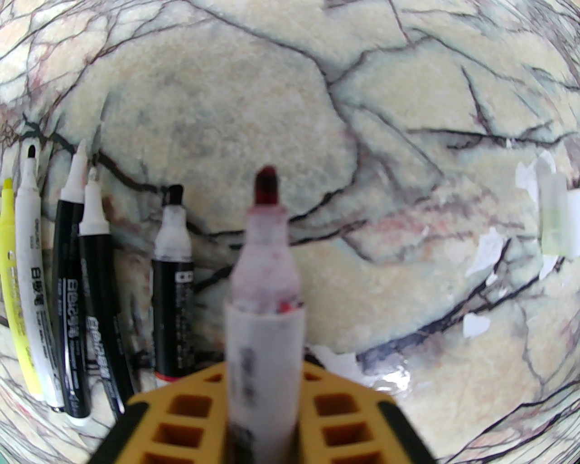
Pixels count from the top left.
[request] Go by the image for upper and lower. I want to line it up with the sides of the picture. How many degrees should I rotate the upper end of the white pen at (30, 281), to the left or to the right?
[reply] turn it 6° right
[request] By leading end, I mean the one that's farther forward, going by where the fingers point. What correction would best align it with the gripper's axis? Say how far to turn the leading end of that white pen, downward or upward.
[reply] turn it 59° down
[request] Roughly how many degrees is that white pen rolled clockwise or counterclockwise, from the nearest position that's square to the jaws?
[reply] 5° CCW
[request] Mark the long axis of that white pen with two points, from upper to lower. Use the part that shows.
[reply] (32, 145) and (62, 411)
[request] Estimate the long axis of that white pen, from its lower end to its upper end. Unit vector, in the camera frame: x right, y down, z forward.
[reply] [-0.08, -1.00, 0.03]
